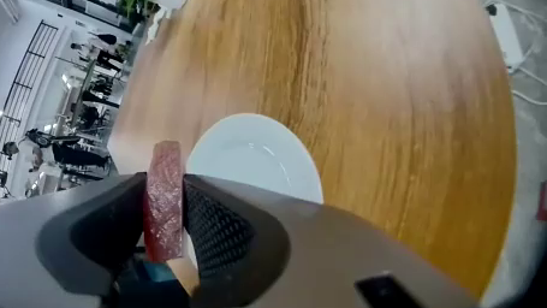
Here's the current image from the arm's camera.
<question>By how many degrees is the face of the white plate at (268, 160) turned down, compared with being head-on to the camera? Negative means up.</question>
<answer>-1</answer>
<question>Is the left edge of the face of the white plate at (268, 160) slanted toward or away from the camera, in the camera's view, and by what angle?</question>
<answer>Away by 34 deg</answer>
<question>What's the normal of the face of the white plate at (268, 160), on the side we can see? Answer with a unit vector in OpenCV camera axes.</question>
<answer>[-0.55, -0.03, -0.84]</answer>
